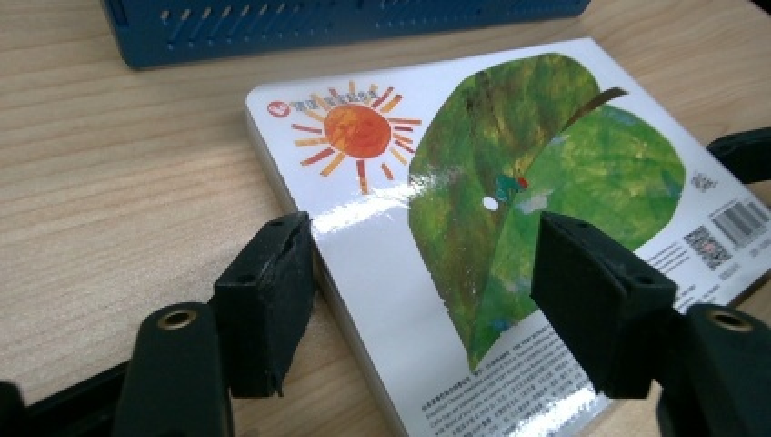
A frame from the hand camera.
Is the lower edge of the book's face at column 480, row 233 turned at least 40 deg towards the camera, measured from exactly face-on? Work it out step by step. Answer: Normal (right, down, forward): [0.23, -0.47, -0.85]
Result: no
